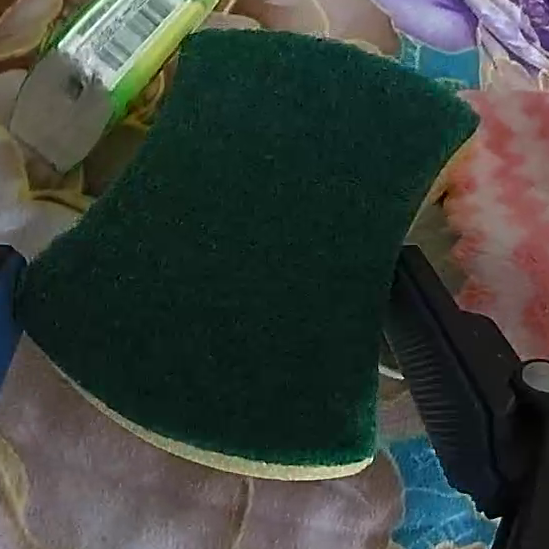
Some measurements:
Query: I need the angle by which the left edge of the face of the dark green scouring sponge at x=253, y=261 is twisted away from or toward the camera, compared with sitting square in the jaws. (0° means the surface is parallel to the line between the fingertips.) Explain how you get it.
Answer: Normal (right, down, forward): x=-0.01, y=-0.44, z=-0.90
Line between the fingertips: x=0.99, y=-0.02, z=0.14
Result: 7° away from the camera.
